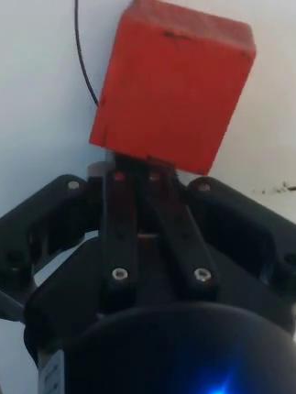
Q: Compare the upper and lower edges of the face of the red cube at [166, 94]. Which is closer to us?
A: Upper
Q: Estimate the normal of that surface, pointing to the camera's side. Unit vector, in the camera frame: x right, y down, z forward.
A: (0.05, 0.44, -0.89)
